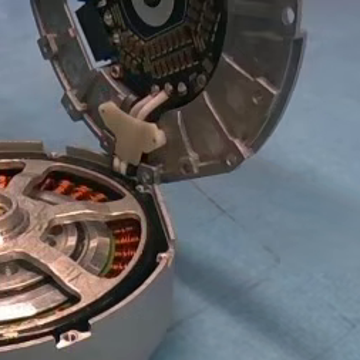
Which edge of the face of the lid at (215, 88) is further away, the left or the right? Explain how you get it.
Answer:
Normal (right, down, forward): (-0.76, 0.19, -0.62)
Result: Left
